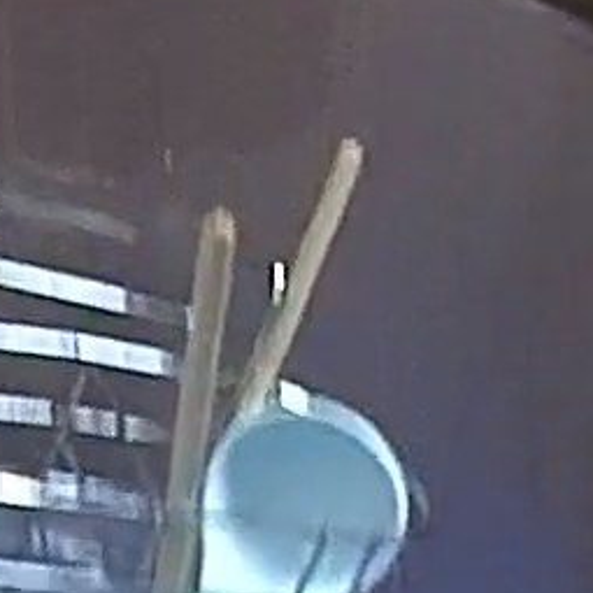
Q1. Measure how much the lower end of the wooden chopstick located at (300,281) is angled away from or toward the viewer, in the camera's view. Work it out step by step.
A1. Ends: lower (244,424); upper (356,140)
Axis, upper to lower (right, down, forward): [-0.37, 0.93, 0.06]
Result: Away by 3 degrees.

